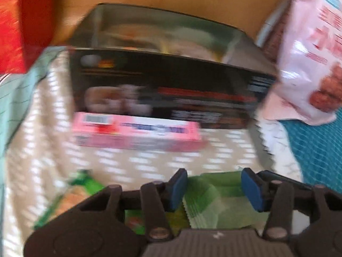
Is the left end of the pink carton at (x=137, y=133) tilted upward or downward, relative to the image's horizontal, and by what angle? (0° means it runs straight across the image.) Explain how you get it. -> Ends: left (x=72, y=127); right (x=202, y=138)
Result: 5° up
